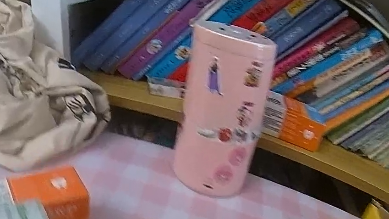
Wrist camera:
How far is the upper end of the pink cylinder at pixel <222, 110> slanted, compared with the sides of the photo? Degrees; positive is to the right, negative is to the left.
12
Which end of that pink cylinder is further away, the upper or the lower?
lower
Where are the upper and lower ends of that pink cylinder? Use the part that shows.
<236, 26> and <201, 193>
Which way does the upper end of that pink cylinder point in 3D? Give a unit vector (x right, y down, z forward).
[0.19, -0.91, -0.36]
